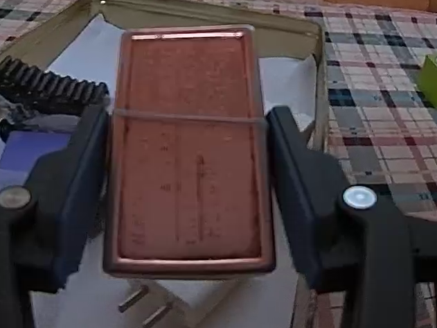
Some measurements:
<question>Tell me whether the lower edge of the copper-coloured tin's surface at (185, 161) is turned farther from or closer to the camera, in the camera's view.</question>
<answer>Closer</answer>
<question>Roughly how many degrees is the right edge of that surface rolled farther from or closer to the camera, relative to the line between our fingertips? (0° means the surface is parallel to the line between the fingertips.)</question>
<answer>2° closer</answer>
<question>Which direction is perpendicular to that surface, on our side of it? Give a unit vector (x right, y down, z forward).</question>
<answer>x=0.04, y=-0.34, z=-0.94</answer>
